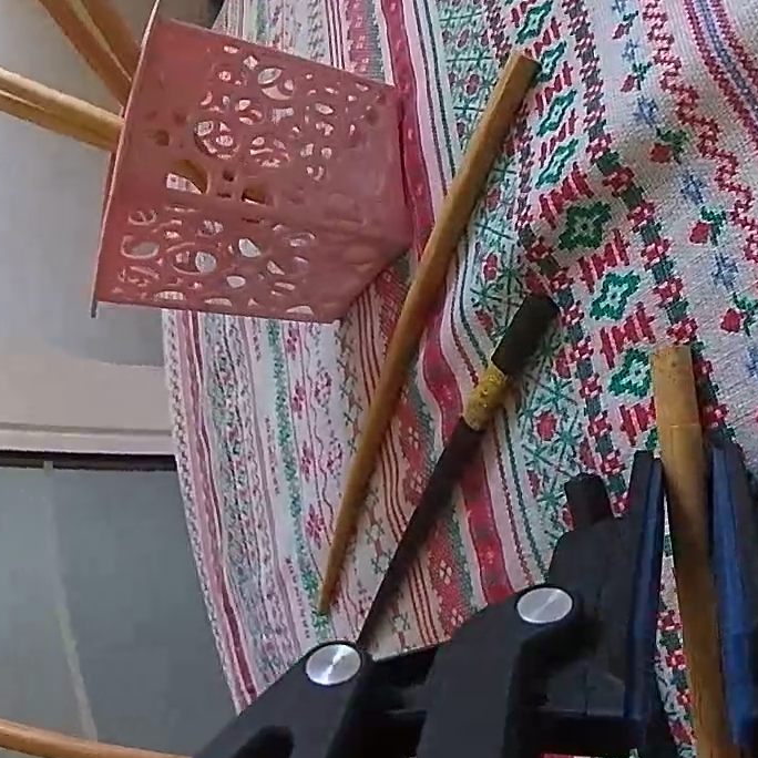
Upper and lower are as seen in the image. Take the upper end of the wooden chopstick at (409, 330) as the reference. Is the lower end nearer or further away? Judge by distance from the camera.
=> Further away.
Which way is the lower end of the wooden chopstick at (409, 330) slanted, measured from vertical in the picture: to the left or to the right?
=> Left.
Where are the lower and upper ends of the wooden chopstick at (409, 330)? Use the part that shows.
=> (321, 614) and (528, 55)
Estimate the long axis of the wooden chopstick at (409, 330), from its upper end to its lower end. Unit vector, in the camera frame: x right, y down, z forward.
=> [-0.28, 0.78, 0.56]
